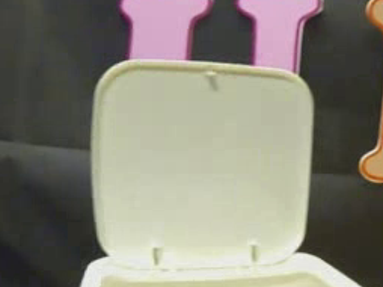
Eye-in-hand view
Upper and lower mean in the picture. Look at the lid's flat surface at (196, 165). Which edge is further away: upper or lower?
Lower.

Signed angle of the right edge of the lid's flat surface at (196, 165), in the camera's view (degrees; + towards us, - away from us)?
-8

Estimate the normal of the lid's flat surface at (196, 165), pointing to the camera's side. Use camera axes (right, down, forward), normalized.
[0.12, 0.18, -0.98]

